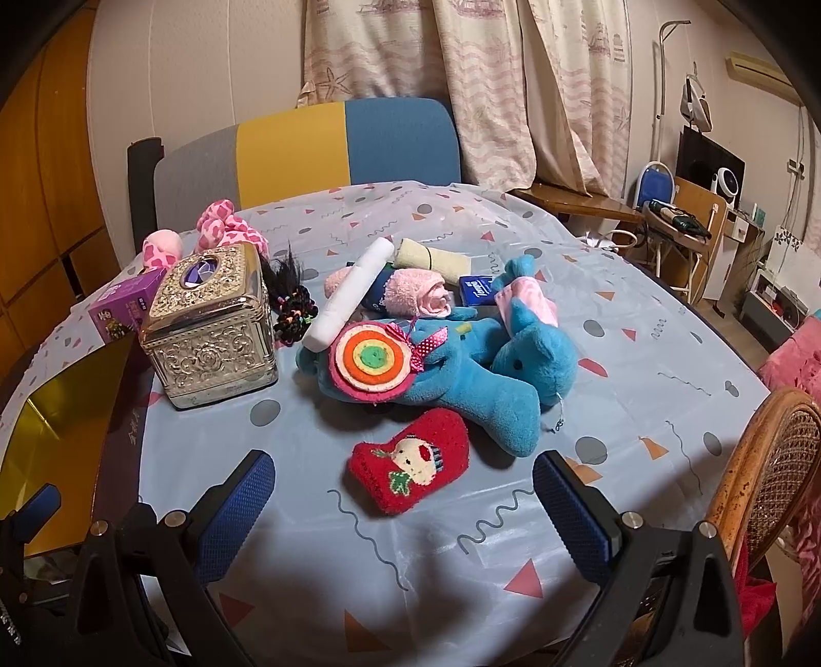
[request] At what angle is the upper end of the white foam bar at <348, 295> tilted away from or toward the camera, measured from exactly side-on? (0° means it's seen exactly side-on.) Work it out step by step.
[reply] Ends: upper <388, 240>; lower <310, 351>
Axis, lower to upper (right, down, forward): (0.47, -0.81, 0.36)
Result: 22 deg away.
